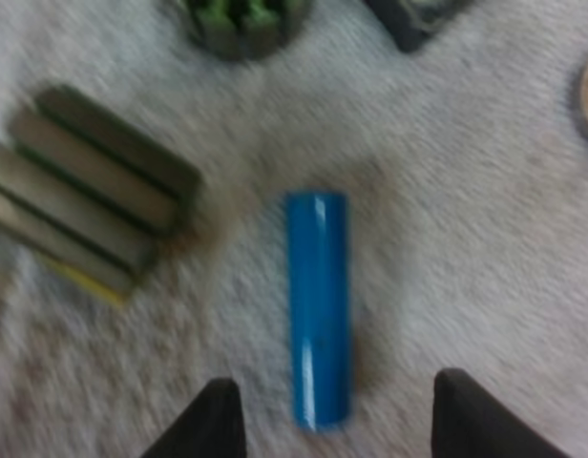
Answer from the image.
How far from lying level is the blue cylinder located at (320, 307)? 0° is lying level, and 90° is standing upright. 1°
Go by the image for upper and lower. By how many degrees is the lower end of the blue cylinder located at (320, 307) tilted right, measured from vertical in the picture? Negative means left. 2
